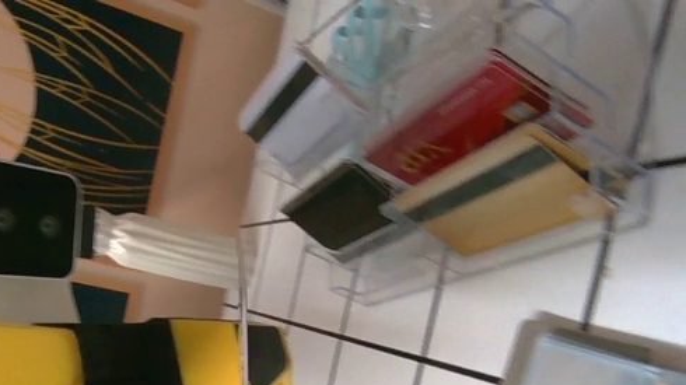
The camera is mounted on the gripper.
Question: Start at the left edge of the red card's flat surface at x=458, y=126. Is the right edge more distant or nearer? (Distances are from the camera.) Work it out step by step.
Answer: Normal (right, down, forward): [-0.28, 0.81, -0.52]
Result: nearer

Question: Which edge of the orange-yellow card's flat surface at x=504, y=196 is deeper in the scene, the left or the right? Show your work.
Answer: Normal (right, down, forward): [-0.38, 0.74, -0.55]
Result: left

